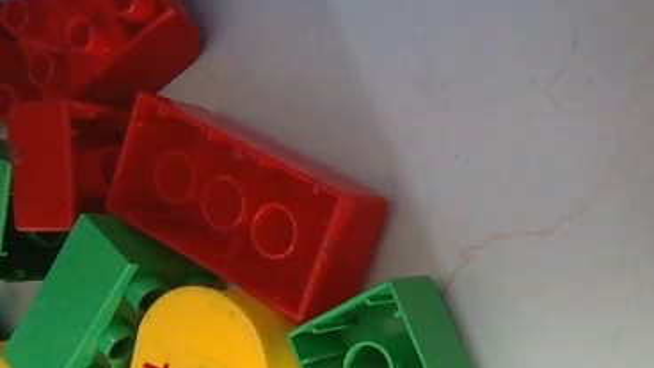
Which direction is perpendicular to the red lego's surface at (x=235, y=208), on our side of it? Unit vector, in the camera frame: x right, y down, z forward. [-0.56, -0.13, -0.82]
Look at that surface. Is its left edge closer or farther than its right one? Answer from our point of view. farther
